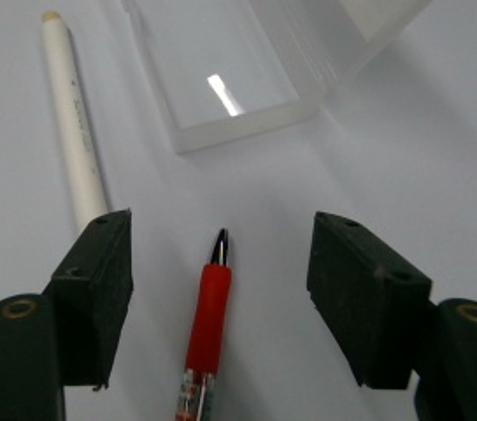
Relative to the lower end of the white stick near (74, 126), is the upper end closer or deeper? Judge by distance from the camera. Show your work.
Ends: upper (50, 11); lower (94, 227)
Axis, lower to upper (right, down, forward): [-0.31, -0.90, 0.30]
Result: deeper
